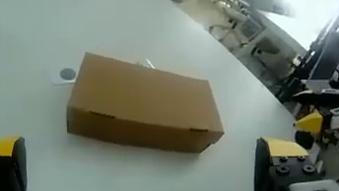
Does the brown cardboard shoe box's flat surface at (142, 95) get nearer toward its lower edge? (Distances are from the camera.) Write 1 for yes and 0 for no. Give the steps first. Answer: Normal (right, down, forward): [0.37, -0.65, -0.66]
Result: 1
